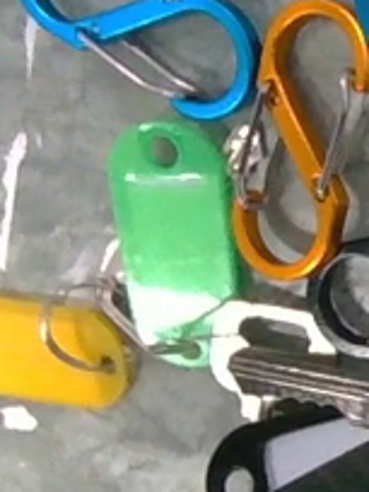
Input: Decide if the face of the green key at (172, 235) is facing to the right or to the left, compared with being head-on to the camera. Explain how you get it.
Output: Normal (right, down, forward): x=-0.51, y=0.24, z=-0.83
Result: left
